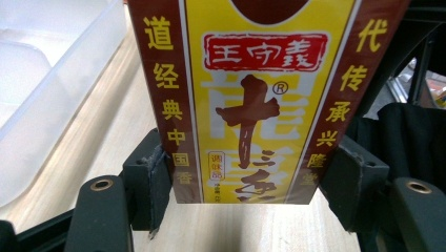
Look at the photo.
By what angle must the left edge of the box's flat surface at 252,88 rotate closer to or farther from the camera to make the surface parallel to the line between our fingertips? turn it closer to the camera by 1°
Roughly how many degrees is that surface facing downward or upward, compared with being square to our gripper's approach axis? downward by 23°
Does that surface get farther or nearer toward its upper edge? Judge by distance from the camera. nearer
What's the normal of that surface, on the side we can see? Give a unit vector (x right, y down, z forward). (-0.02, 0.66, -0.75)
